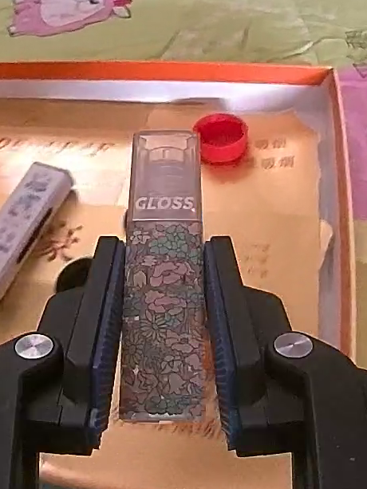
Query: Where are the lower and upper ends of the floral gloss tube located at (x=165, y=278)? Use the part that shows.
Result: (x=169, y=426) and (x=162, y=130)
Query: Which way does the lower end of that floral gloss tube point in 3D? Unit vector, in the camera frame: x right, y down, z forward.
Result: x=0.04, y=0.89, z=-0.45
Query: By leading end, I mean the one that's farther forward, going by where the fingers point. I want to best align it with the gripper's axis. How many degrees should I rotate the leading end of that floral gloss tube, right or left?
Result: turn it 2° right
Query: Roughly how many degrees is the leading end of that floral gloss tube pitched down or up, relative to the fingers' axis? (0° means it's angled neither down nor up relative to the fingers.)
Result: 34° up
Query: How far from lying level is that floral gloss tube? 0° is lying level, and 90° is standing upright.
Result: 7°
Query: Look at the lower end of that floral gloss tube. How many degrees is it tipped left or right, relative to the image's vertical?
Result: 1° right
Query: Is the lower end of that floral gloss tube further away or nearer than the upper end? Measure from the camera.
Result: nearer
